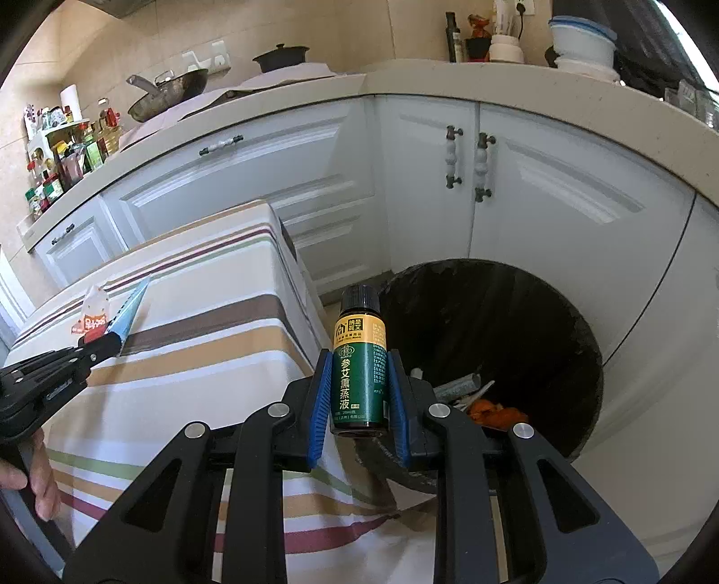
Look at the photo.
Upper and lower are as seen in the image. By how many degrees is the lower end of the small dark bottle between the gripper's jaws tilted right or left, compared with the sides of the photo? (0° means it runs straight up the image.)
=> Left by 1 degree.
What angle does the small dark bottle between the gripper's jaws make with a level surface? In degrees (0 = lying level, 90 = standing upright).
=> 8 degrees.
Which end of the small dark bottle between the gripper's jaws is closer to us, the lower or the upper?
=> Lower.
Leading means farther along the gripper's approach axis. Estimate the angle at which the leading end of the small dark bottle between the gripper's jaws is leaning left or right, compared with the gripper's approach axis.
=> Right by 1 degree.
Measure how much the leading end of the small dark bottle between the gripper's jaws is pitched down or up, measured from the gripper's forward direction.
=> Up by 36 degrees.
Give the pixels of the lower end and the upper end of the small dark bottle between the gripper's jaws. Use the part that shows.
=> (359, 437) and (361, 284)
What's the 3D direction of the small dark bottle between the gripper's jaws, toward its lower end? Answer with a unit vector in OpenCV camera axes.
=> x=-0.01, y=0.78, z=-0.63
